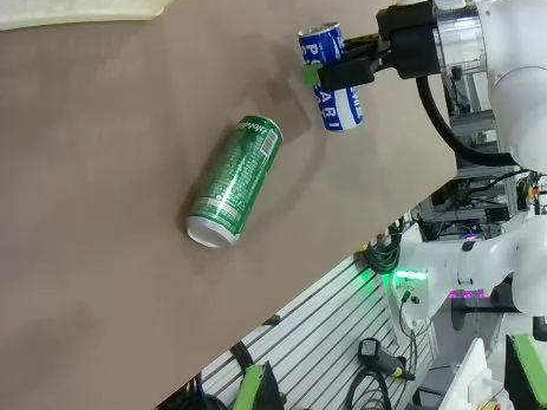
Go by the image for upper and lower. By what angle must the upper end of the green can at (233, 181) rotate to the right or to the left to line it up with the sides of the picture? turn it 26° left
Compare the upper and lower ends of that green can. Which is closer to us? lower
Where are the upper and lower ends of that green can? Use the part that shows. (266, 117) and (203, 246)
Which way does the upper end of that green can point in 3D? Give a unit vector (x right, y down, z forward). [0.35, -0.83, 0.43]
